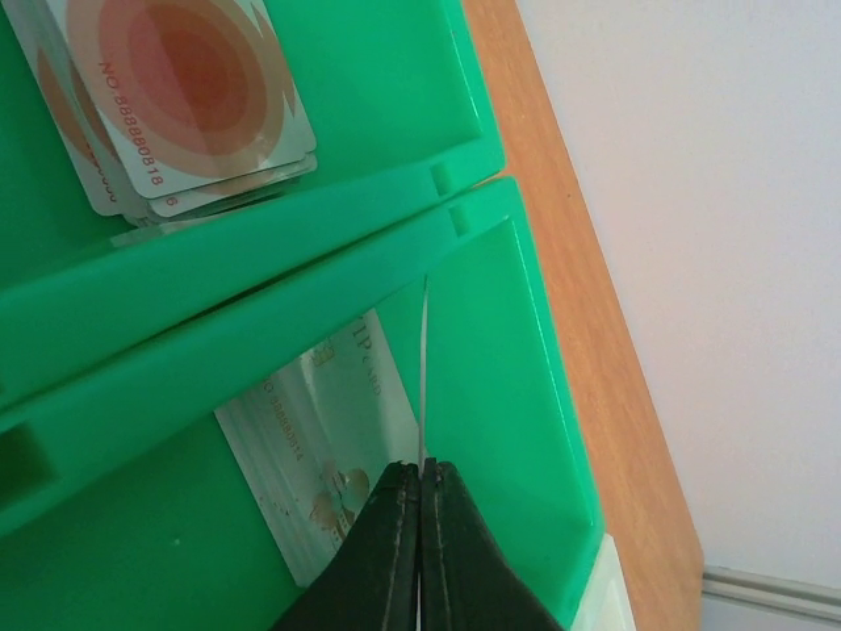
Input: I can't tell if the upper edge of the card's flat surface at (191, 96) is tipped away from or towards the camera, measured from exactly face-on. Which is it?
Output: Away
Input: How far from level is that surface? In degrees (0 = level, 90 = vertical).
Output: 1°
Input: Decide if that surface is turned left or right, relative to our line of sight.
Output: Right
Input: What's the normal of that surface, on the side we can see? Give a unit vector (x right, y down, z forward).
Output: [0.79, -0.08, -0.61]
